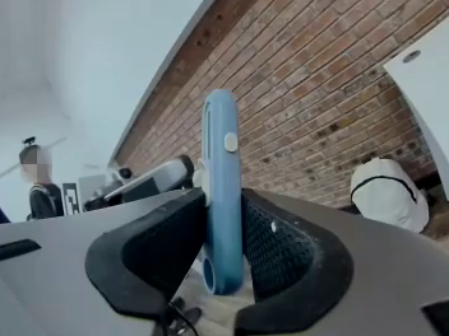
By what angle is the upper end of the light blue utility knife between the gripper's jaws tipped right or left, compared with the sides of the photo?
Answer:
2° left
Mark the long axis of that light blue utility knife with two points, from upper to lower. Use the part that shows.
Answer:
[220, 89] and [227, 294]
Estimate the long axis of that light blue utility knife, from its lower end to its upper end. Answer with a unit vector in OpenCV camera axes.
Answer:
x=-0.04, y=-0.99, z=0.10
